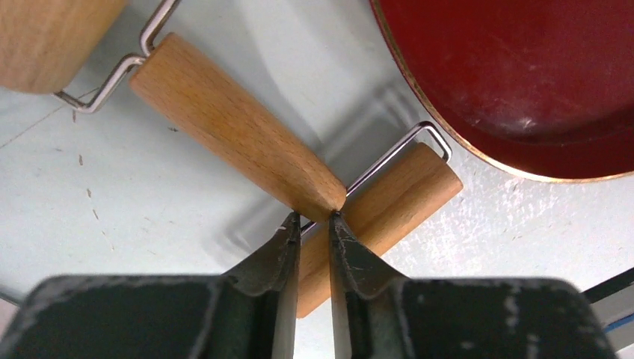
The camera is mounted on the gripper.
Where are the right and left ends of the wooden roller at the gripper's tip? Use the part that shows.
(338, 210) and (147, 58)
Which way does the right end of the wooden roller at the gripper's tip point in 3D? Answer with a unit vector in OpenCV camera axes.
(0.67, 0.55, 0.50)
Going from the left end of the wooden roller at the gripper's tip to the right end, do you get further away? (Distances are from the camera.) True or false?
true
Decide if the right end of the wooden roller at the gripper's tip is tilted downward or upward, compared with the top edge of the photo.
down
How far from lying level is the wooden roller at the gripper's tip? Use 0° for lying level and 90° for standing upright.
0 degrees
